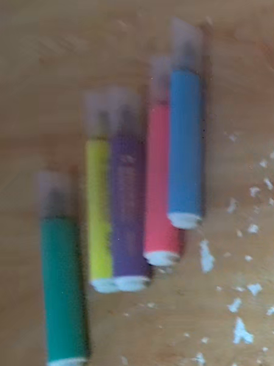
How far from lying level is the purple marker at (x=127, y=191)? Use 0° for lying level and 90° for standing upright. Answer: 2°
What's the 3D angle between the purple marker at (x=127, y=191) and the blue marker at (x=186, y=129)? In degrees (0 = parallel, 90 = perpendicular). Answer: 6°
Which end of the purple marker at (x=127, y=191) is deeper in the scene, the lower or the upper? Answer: The upper end
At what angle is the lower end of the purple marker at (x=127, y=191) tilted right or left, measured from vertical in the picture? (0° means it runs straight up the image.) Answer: Right by 1°
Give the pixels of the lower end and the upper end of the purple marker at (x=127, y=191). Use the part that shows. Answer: (x=128, y=291) and (x=126, y=88)
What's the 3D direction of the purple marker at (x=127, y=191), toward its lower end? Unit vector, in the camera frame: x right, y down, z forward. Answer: (-0.03, 0.87, -0.48)
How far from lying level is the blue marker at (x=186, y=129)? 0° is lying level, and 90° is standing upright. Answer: 0°
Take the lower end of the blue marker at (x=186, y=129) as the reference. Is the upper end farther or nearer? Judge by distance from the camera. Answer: Farther
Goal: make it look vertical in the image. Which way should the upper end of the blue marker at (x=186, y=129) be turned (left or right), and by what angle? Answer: 0°
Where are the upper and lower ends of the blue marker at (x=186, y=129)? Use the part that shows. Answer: (x=186, y=21) and (x=185, y=229)
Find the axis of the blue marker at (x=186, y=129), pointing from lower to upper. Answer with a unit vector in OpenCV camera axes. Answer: (0.06, -0.91, 0.40)
